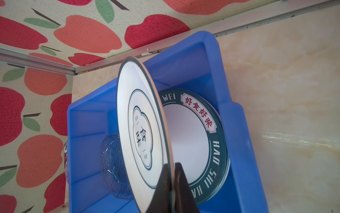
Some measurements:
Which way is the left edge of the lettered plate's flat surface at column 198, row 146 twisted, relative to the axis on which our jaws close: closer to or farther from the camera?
farther
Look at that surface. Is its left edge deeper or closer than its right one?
deeper
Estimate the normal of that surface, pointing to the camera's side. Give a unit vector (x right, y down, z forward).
x=-0.55, y=-0.01, z=-0.84
